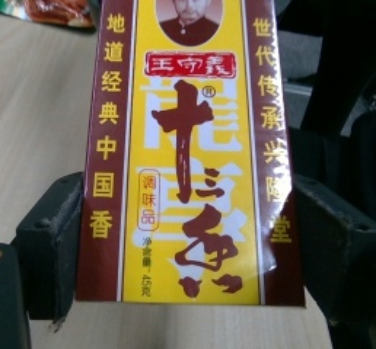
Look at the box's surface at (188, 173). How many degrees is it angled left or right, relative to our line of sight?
Right by 5 deg.
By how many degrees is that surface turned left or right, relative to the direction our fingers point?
Left by 1 deg.
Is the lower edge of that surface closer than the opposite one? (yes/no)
Yes.
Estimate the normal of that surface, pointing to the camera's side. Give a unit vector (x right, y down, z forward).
(0.08, -0.32, -0.94)
